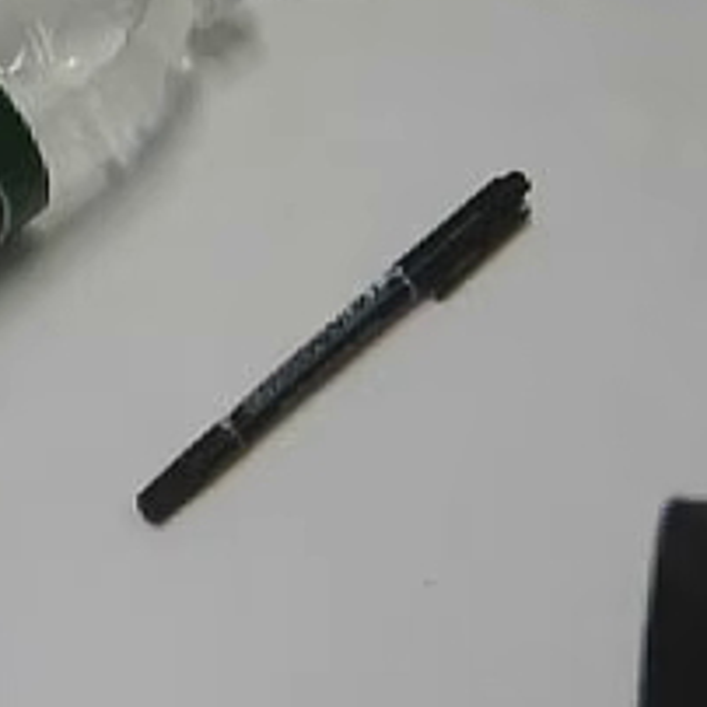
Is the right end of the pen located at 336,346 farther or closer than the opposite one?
Farther
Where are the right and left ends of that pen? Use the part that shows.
528,182 and 141,512
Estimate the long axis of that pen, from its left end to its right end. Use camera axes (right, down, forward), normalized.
x=0.68, y=-0.59, z=0.44
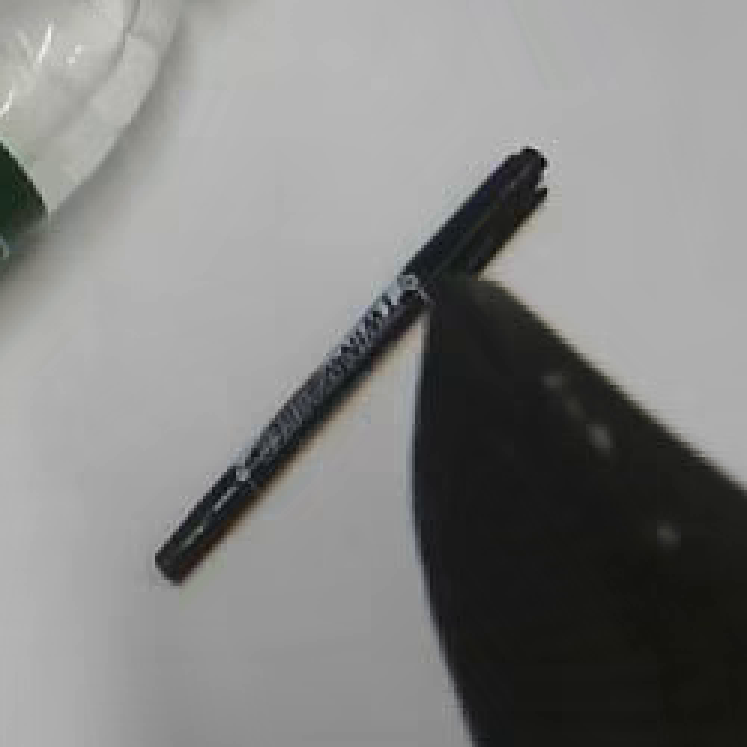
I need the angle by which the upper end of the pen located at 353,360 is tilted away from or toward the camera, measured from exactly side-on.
Away from the camera by 14 degrees
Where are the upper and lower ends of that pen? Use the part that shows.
541,155 and 162,571
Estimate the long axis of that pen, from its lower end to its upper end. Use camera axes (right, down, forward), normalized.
x=0.66, y=-0.71, z=0.24
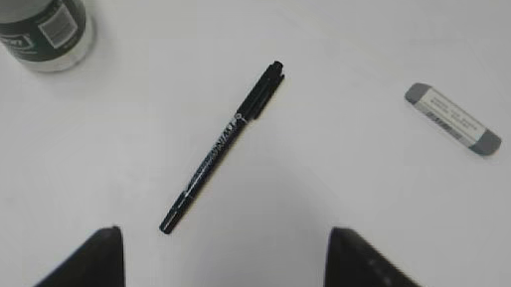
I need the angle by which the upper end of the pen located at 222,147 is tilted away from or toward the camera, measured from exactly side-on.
Away from the camera by 12 degrees
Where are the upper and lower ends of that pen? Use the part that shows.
282,64 and 161,231
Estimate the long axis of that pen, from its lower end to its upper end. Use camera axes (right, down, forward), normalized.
x=0.56, y=-0.79, z=0.24
